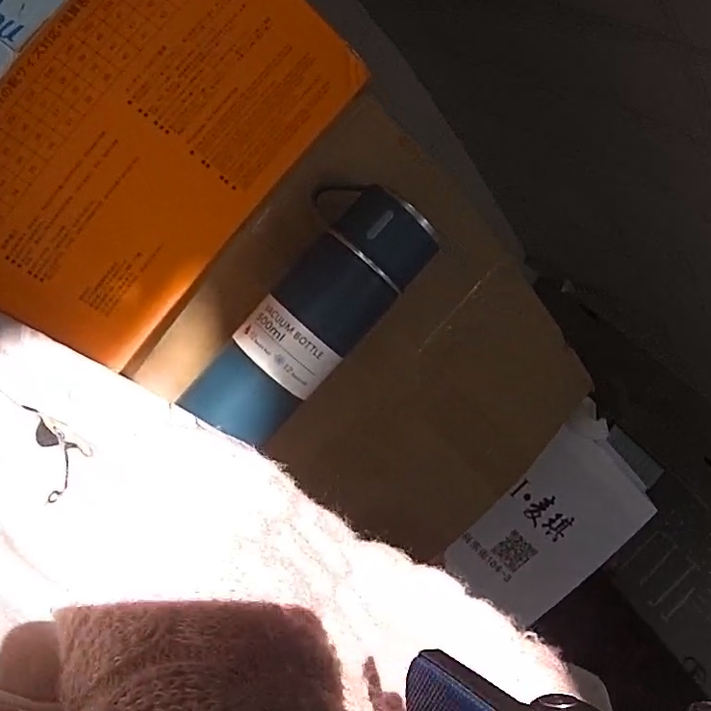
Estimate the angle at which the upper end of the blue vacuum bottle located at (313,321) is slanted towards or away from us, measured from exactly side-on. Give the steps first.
Ends: upper (412,207); lower (214,436)
Axis, lower to upper (right, down, forward): x=0.66, y=-0.75, z=-0.01
Result: towards by 1 deg
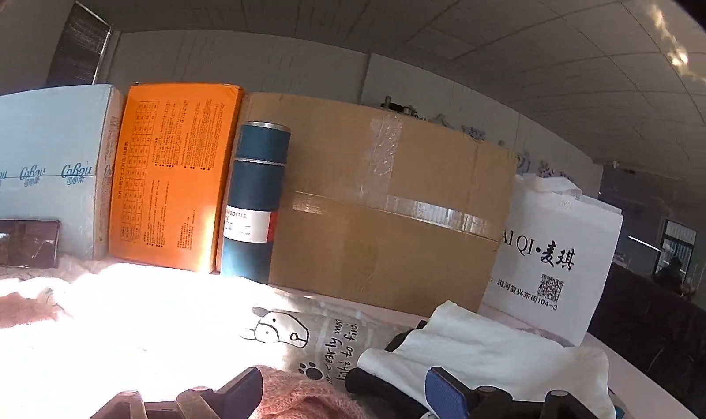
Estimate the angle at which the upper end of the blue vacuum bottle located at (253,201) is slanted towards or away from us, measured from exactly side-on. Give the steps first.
Ends: upper (263,122); lower (246,282)
Axis, lower to upper (right, down, forward): x=0.16, y=-0.98, z=-0.08
Result: towards by 6 deg
